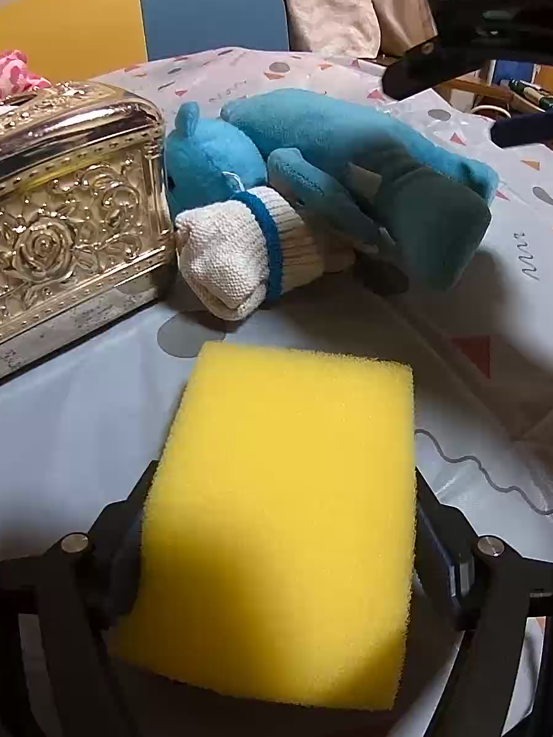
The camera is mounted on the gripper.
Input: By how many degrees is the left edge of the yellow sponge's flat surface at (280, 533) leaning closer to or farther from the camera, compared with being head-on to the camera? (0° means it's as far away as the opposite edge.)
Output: 1° farther
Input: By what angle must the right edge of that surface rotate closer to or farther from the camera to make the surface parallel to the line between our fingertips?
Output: turn it 1° farther from the camera
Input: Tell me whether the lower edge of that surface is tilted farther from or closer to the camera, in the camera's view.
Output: closer
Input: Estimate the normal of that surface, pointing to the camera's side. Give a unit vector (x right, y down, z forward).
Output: x=-0.02, y=-0.67, z=-0.74
